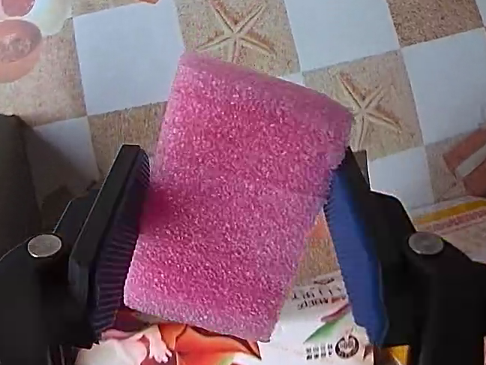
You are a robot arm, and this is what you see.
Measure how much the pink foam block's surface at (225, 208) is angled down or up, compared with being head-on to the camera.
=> down by 19°
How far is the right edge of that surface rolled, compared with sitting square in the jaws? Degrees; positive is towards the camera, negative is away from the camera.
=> 3
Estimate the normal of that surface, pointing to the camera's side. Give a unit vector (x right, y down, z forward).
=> (-0.01, 0.26, -0.96)
